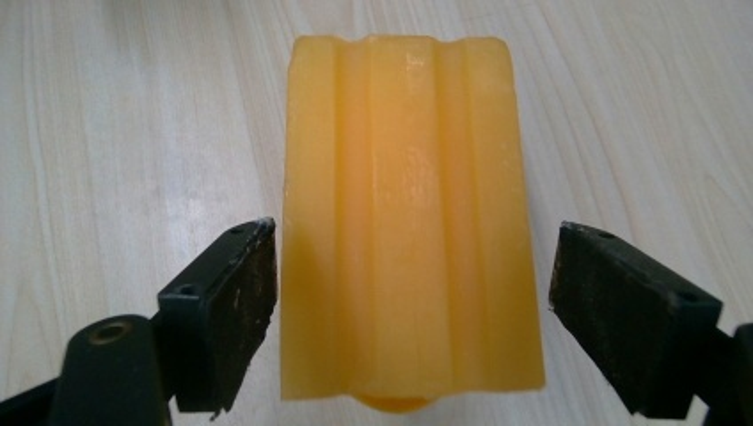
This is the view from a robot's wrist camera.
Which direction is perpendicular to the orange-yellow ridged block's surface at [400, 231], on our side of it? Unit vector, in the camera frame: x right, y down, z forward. (0.01, -0.20, -0.98)
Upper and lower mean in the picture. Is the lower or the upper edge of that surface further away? upper
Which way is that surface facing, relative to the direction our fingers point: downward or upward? up
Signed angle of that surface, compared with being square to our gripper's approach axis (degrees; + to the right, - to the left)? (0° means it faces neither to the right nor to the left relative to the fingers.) 0
